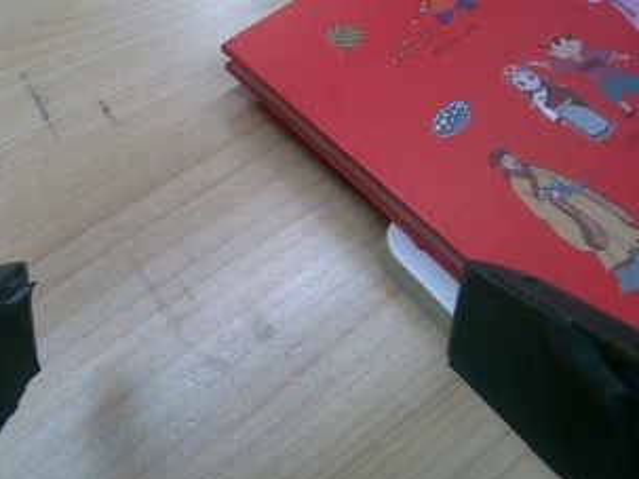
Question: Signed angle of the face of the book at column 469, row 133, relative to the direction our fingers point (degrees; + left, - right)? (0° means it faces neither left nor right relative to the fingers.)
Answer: 8

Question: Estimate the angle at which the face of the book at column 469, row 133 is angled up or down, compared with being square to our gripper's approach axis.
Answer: Up by 43°.

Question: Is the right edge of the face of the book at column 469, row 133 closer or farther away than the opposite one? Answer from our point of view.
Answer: Farther away.

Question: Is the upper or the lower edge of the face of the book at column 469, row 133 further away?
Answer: The upper edge.

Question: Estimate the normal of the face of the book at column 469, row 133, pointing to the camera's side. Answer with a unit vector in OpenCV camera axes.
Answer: (0.15, -0.45, -0.88)

